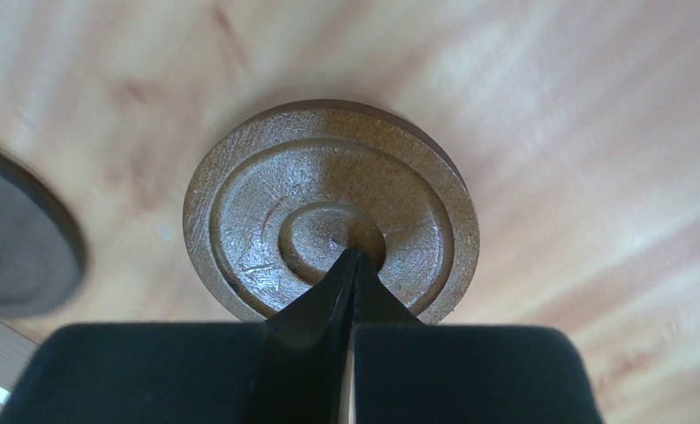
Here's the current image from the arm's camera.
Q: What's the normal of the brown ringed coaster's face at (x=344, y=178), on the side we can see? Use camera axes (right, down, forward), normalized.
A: (-0.12, 0.44, -0.89)
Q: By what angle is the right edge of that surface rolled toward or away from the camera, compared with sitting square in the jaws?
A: 4 degrees toward.
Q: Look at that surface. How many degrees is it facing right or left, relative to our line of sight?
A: 8 degrees left.
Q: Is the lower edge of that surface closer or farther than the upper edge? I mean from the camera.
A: Farther.
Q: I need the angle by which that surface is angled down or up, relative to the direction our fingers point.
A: 24 degrees up.
